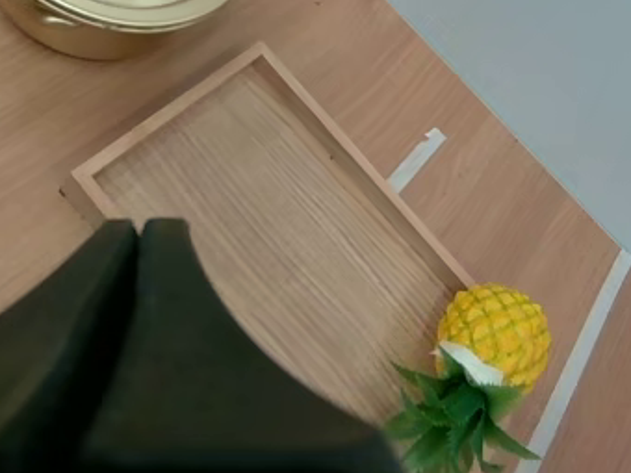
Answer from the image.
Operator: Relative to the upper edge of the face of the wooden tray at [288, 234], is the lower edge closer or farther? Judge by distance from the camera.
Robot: Closer
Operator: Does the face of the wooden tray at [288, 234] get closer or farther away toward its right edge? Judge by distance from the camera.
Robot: Farther away
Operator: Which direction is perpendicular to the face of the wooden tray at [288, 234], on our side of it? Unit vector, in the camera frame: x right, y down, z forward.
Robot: (0.48, -0.30, -0.82)
